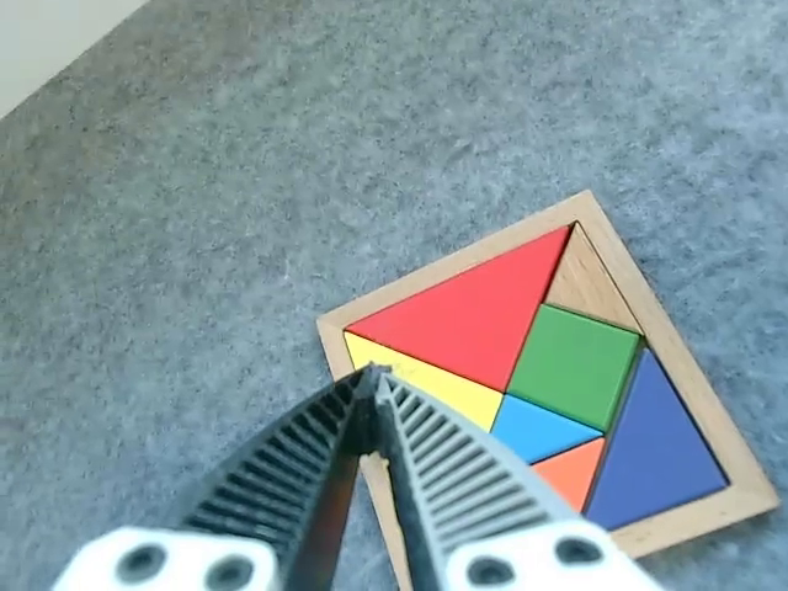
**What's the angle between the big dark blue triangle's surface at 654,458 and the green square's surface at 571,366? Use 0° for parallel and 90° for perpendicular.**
1 deg

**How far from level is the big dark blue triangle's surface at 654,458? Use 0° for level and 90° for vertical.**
3 deg

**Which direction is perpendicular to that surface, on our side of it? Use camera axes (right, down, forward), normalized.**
(-0.24, -0.31, -0.92)

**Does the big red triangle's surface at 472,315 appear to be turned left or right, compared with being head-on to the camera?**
left

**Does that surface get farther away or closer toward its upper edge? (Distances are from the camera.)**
farther away

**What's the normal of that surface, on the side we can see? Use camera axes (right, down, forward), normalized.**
(-0.28, -0.33, -0.90)

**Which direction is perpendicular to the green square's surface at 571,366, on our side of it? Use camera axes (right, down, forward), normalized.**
(-0.26, -0.32, -0.91)

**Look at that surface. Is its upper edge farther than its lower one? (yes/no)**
yes

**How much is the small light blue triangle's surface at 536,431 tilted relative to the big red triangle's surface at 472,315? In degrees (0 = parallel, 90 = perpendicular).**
1 deg

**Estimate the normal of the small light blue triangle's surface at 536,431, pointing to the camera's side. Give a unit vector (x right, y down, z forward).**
(-0.27, -0.32, -0.91)

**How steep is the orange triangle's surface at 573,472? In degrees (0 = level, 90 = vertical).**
4 deg

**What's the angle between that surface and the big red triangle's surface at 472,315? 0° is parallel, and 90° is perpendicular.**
4 deg

